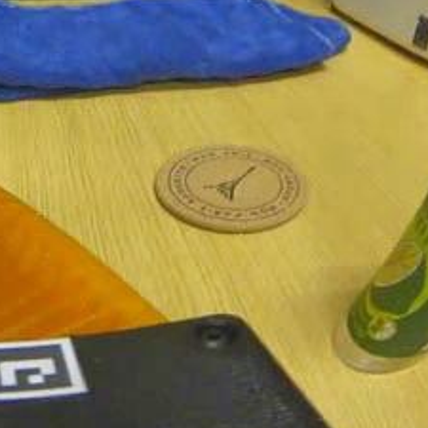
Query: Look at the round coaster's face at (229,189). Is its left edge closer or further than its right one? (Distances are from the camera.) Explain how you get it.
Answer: Normal (right, down, forward): [0.18, -0.75, -0.64]
Result: closer
